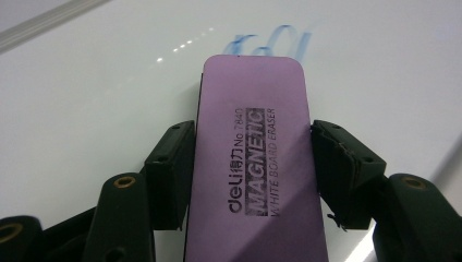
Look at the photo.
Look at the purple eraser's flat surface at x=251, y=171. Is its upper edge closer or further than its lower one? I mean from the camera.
Further
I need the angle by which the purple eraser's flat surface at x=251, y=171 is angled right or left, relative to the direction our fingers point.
1° right
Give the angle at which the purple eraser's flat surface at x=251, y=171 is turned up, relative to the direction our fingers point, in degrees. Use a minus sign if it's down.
43
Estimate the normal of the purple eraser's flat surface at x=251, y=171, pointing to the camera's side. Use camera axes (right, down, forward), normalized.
x=0.02, y=-0.41, z=-0.91
